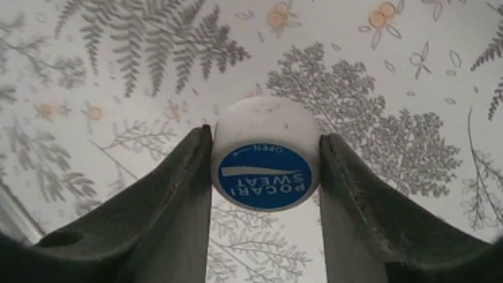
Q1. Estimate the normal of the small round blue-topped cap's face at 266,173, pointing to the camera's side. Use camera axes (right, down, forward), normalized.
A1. [-0.03, 0.62, -0.78]

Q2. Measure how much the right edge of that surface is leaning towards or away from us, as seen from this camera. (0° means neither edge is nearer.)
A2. 1° towards us.

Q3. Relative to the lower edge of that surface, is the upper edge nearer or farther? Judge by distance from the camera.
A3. Nearer.

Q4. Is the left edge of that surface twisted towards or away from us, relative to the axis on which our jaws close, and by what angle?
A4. 0°.

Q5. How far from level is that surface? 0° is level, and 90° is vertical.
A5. 39°.

